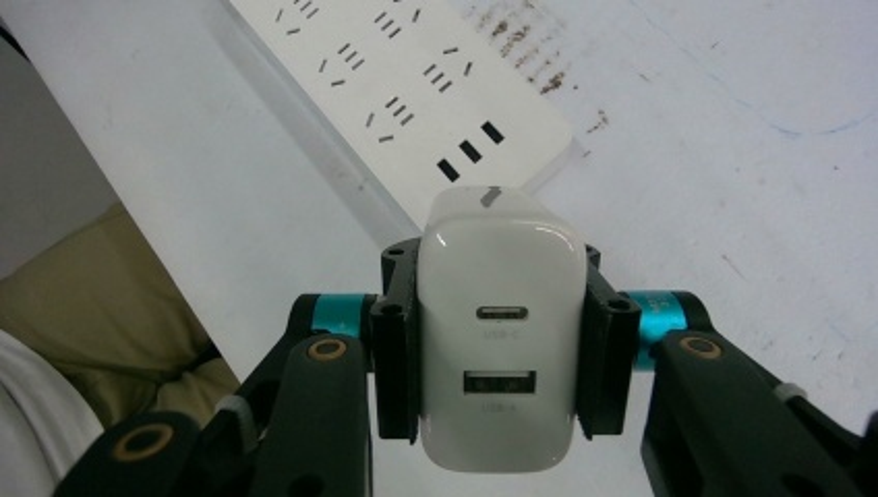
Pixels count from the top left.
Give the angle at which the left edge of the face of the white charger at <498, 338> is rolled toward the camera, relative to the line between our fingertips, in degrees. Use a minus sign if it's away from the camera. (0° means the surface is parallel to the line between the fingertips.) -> -1
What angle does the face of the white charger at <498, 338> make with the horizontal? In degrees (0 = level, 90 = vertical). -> 22 degrees
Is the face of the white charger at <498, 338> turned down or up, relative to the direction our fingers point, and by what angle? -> up by 6 degrees
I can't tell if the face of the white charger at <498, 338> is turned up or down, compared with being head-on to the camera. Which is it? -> down
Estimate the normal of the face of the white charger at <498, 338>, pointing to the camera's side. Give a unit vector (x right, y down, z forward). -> (-0.02, 0.21, -0.98)
